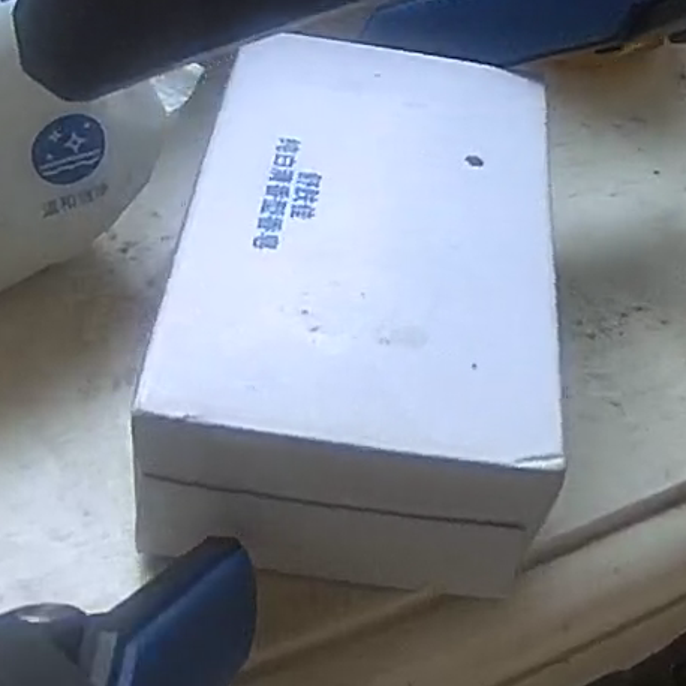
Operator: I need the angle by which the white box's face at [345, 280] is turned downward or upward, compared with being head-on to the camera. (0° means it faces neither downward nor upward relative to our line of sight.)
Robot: 46 deg up
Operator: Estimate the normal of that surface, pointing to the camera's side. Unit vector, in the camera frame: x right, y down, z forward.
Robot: [0.10, -0.68, -0.73]
